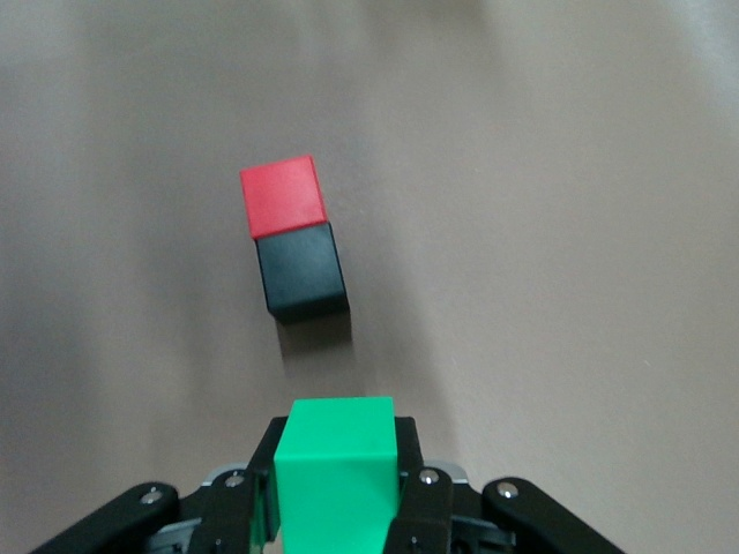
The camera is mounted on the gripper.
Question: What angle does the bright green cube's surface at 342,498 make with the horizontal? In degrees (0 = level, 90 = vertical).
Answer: 20°

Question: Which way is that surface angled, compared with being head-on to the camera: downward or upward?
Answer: down

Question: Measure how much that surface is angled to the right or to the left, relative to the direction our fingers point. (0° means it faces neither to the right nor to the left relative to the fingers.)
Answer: 3° left

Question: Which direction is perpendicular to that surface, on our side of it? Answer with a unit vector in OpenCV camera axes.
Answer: (-0.05, 0.09, -0.99)

